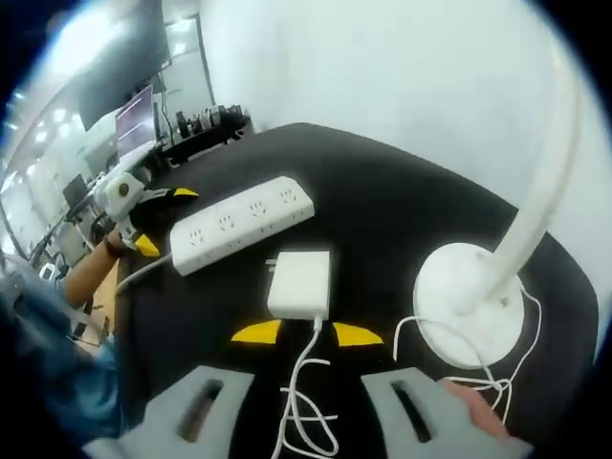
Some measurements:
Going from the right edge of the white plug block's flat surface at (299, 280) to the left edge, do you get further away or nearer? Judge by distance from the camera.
Further away
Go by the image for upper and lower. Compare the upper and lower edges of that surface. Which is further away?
The upper edge
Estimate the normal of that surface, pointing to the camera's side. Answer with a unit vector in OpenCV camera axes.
(-0.12, -0.73, -0.67)
